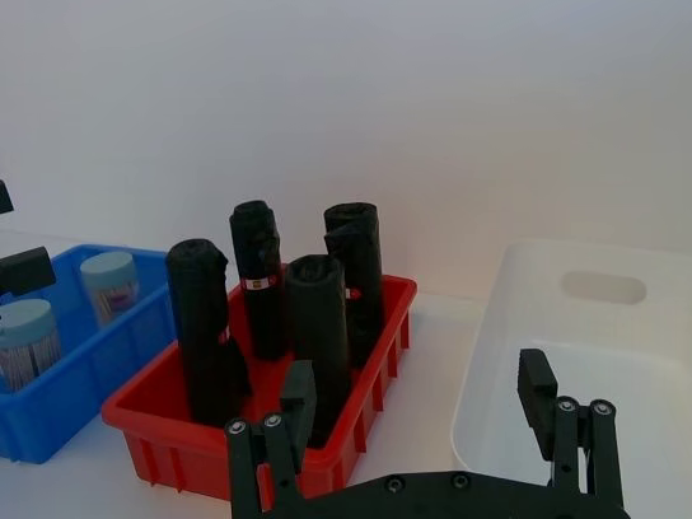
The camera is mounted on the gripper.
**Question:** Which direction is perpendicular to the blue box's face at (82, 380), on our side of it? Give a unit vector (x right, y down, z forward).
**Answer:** x=0.94, y=0.18, z=-0.28

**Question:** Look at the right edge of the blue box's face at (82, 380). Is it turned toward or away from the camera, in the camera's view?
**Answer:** Away from the camera

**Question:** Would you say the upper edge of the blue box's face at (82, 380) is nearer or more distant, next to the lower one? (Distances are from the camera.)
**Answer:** Nearer

